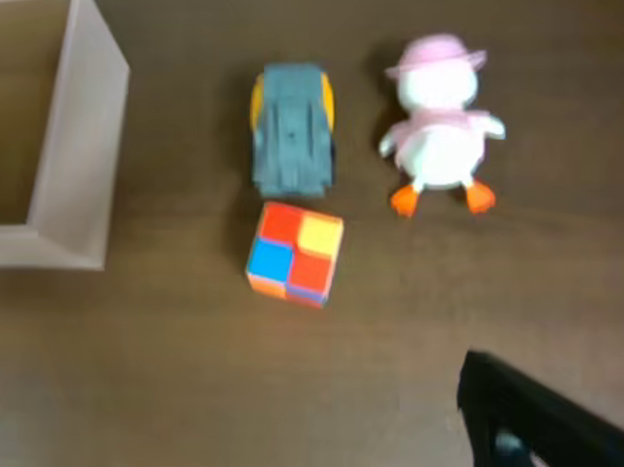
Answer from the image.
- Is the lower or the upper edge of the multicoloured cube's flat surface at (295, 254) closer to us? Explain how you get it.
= Normal (right, down, forward): [0.04, -0.25, -0.97]
Result: Lower
